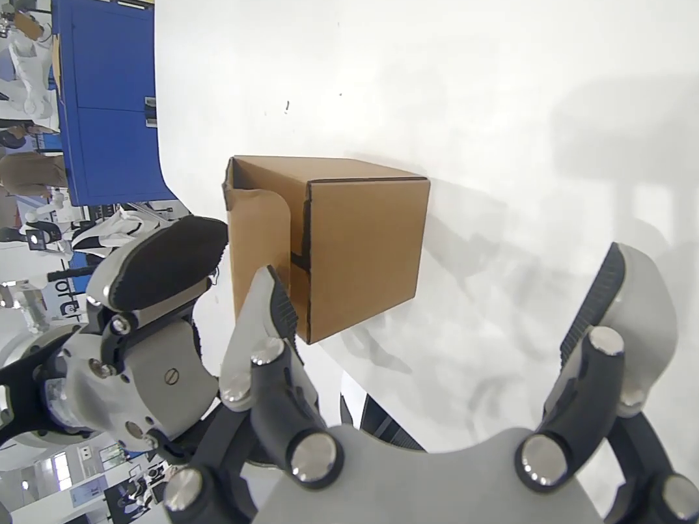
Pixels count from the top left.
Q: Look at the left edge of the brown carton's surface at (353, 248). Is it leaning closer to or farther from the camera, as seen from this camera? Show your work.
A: Normal (right, down, forward): x=0.60, y=0.35, z=-0.72
Result: closer
